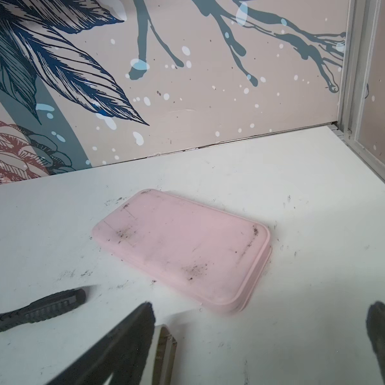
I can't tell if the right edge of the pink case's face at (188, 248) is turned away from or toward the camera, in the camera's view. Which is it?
Toward.
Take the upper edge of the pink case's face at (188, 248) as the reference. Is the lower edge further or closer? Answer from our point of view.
Closer.
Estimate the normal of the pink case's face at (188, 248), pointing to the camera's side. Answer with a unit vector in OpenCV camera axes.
x=-0.29, y=-0.77, z=-0.57
